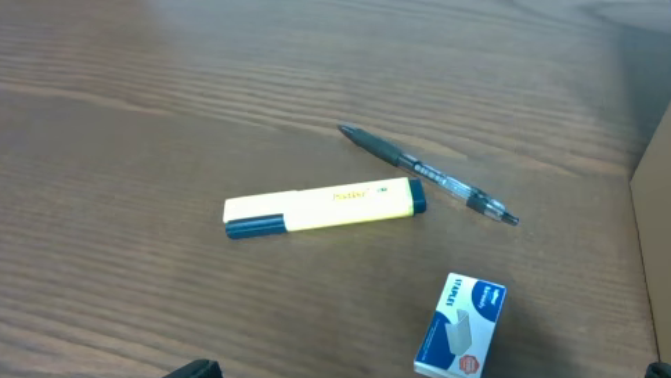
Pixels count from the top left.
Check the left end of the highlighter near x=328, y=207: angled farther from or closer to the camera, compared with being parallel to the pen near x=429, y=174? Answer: closer
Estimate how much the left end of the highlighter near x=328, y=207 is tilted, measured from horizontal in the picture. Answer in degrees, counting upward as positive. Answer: -7
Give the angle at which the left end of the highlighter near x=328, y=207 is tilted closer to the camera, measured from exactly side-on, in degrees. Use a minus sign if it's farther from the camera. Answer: -3
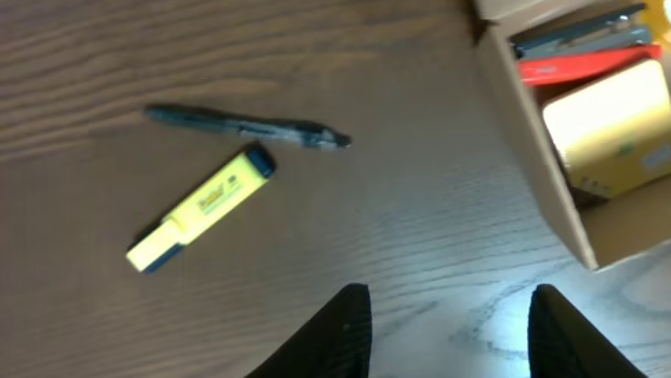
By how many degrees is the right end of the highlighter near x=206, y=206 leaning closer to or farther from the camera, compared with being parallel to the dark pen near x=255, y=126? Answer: closer by 3 deg
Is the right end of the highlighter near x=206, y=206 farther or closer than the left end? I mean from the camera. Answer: closer
